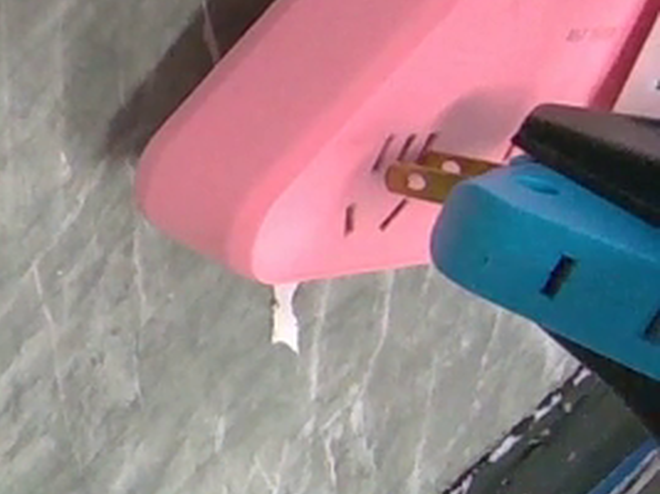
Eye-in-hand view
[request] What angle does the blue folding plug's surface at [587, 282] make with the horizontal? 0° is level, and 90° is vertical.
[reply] 86°
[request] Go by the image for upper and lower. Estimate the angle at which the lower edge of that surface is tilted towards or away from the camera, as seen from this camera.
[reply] Away from the camera by 15°
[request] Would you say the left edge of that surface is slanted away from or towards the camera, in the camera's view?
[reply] Away from the camera
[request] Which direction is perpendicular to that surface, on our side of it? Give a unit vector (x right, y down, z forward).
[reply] x=-0.52, y=0.22, z=-0.82
